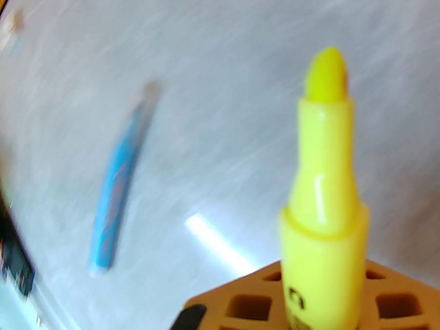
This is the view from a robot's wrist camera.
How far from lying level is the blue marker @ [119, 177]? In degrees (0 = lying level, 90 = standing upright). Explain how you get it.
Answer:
Ends: lower [97, 273]; upper [153, 82]
Axis, upper to lower (right, down, forward): [-0.34, 0.94, 0.02]
Up: [-0.45, -0.04, -0.89]
Result: 6°.
